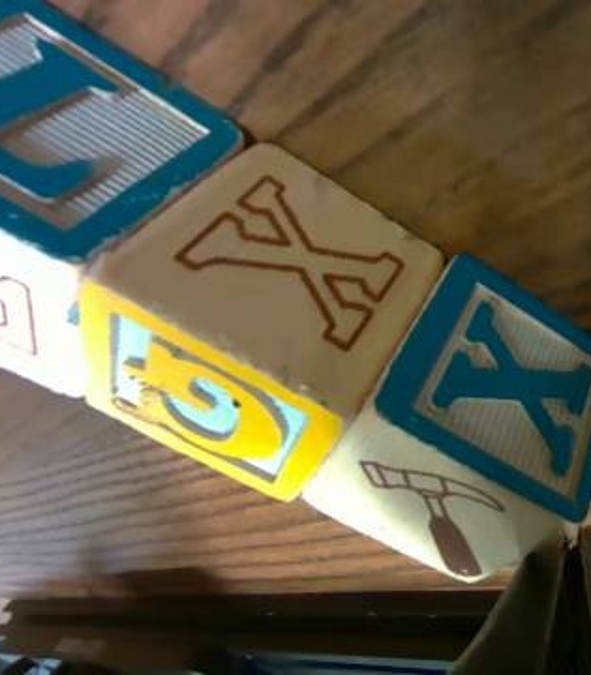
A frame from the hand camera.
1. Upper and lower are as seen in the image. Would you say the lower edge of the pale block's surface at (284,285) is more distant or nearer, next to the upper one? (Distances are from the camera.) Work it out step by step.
Normal (right, down, forward): [0.15, -0.47, -0.87]
Result: Nearer
